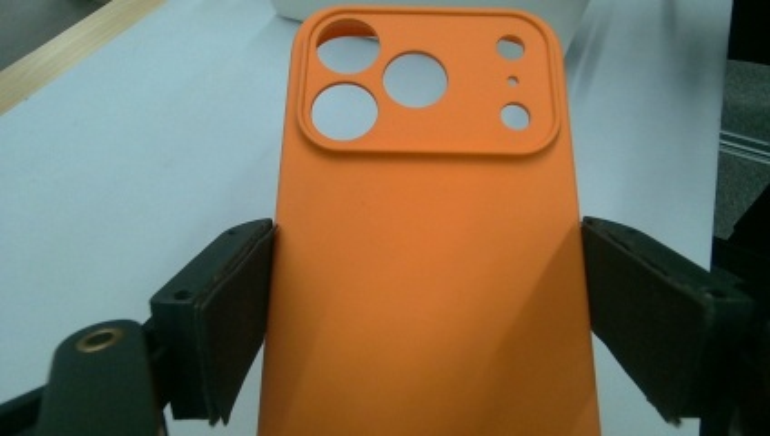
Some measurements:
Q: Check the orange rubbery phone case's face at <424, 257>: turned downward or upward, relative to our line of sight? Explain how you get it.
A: Normal (right, down, forward): [-0.01, -0.25, -0.97]
Result: Up
